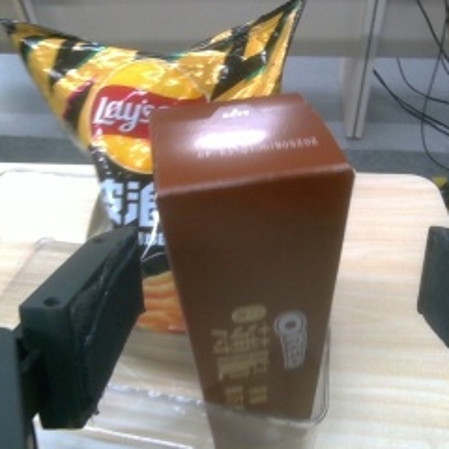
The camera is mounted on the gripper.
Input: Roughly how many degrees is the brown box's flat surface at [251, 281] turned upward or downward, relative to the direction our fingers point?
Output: 24° down
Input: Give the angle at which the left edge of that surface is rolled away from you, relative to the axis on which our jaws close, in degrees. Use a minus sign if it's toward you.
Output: -10
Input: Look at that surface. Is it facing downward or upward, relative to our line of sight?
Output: Down
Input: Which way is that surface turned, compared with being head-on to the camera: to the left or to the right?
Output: Right
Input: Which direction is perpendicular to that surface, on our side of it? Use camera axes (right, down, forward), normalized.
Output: [0.14, 0.65, -0.75]
